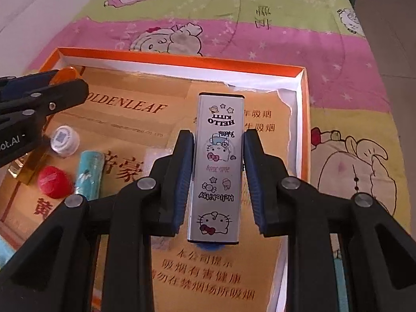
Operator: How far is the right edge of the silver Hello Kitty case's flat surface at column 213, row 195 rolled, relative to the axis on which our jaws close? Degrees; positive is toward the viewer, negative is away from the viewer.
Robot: 0
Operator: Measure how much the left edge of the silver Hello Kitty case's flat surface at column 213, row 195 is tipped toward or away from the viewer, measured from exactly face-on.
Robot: 1 degree away
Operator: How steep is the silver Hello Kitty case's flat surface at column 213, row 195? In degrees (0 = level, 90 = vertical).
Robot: 17 degrees
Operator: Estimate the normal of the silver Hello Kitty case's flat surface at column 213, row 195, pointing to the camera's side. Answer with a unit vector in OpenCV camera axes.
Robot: [-0.04, -0.14, -0.99]
